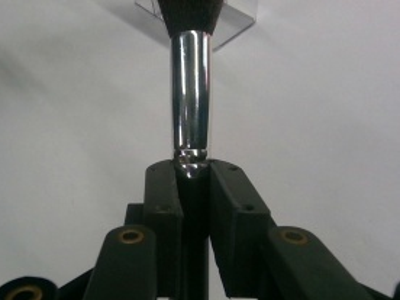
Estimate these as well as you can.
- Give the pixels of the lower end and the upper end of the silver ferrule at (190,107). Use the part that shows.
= (191,177) and (190,31)
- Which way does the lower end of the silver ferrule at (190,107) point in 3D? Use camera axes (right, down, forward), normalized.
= [0.01, 1.00, -0.01]
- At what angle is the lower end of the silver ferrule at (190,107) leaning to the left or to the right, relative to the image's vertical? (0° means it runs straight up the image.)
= 0 deg.
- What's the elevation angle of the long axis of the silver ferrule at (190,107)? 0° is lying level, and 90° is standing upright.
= 33 deg.
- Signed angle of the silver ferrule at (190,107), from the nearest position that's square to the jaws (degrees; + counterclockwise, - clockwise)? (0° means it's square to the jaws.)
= 1
